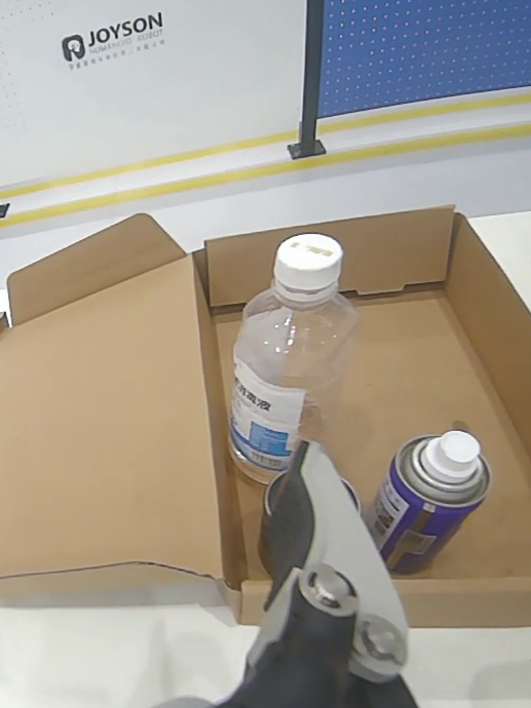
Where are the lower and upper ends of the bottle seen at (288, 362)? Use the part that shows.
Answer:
(256, 481) and (321, 234)
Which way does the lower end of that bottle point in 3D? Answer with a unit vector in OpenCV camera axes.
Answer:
[-0.15, 0.79, 0.59]
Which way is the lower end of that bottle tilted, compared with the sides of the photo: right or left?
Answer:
left
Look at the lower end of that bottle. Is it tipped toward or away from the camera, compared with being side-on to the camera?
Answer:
away
